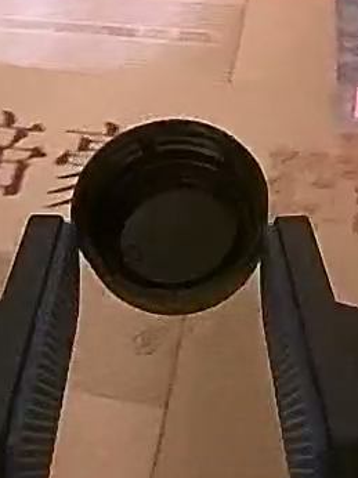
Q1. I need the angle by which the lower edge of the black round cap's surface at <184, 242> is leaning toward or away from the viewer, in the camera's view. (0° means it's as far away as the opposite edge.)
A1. Toward by 14°.

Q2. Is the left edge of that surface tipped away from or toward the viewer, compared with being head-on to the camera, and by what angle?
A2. Away by 7°.

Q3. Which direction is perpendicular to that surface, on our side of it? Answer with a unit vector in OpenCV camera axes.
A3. x=-0.12, y=-0.24, z=-0.96

